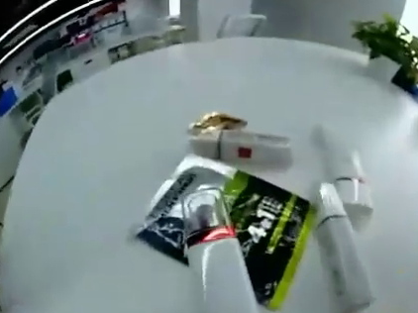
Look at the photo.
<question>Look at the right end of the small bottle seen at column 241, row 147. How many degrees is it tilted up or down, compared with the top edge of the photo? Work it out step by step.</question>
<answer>Ends: right column 292, row 154; left column 189, row 144
Result: Down by 6°.</answer>
